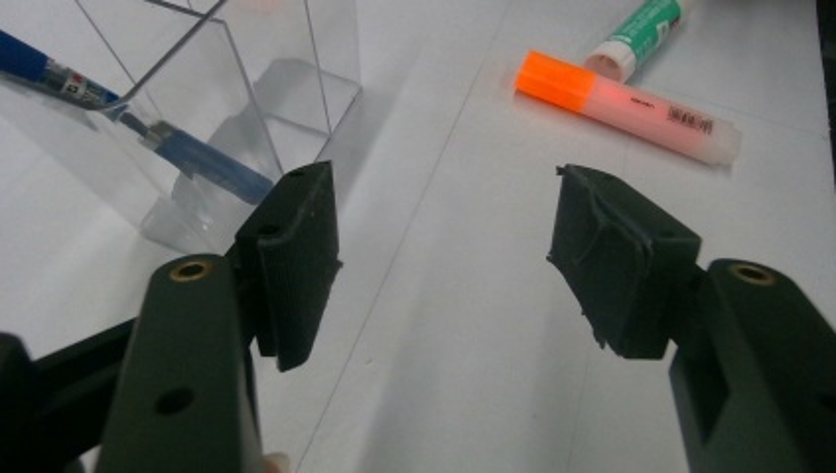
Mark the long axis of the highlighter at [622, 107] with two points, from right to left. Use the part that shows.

[739, 150] and [520, 69]

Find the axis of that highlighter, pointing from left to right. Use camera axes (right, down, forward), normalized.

(0.91, 0.40, -0.14)

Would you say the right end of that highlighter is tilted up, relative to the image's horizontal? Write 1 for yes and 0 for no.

0

